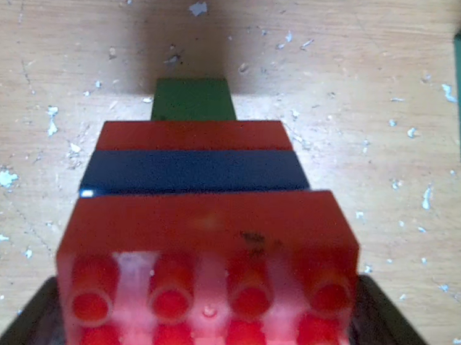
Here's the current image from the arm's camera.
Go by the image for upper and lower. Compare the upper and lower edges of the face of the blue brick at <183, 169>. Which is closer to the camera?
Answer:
lower
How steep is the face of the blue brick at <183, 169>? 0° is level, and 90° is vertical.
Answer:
90°
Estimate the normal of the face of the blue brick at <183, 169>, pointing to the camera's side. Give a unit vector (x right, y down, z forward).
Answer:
[0.02, -0.83, -0.56]
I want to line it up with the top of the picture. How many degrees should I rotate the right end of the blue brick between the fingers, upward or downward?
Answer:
turn it down by 1°
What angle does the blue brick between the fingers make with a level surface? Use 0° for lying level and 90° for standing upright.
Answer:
2°
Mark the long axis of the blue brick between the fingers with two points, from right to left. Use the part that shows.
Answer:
<308, 169> and <79, 175>
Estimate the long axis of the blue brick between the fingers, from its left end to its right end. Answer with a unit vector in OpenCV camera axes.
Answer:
[1.00, -0.03, 0.09]
